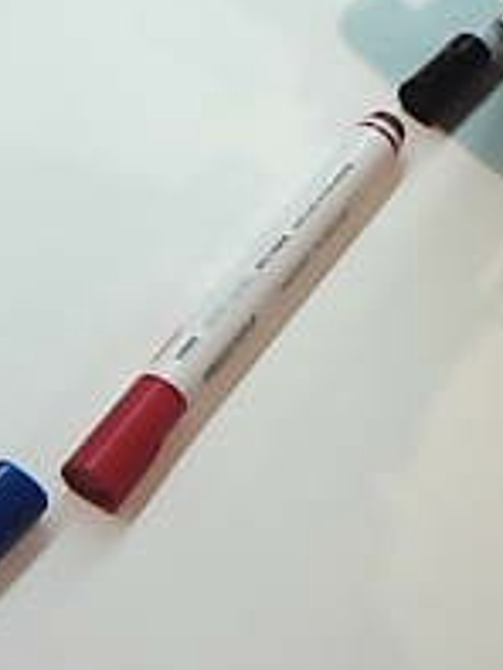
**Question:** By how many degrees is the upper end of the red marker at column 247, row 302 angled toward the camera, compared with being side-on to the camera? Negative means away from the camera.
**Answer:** -32

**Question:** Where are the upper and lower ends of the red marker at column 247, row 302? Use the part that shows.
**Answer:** column 405, row 125 and column 77, row 493

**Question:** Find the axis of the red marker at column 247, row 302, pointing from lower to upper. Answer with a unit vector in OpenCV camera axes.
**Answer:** [0.56, -0.66, 0.51]

